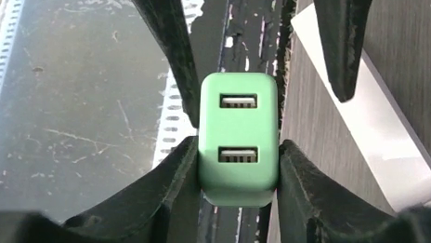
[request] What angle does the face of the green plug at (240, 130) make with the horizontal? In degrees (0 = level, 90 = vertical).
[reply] 31 degrees
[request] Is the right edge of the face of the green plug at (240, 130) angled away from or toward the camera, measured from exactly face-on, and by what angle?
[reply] toward by 1 degree
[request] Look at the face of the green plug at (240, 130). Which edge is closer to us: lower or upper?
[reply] lower
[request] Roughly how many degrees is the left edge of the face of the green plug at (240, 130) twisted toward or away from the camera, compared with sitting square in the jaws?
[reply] away by 1 degree
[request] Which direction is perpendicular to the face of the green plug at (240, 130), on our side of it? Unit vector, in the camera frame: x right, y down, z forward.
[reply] x=-0.08, y=-0.30, z=-0.95
